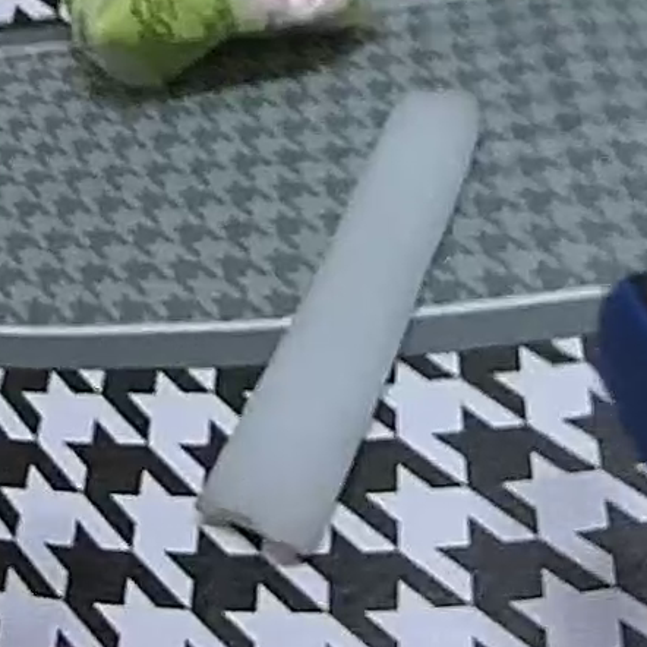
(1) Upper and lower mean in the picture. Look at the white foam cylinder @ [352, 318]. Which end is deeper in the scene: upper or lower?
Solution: upper
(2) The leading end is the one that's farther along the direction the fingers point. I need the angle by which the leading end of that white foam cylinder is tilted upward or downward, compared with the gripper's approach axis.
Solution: 30 degrees up
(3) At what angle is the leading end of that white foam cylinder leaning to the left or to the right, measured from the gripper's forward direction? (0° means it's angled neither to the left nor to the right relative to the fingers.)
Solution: 27 degrees right
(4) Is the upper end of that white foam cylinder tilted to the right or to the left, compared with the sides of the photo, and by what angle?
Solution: 24 degrees right
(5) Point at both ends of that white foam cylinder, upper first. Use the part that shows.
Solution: [449, 86] and [246, 545]
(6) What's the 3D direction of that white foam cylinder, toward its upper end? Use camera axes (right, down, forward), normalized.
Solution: [0.37, -0.82, 0.44]
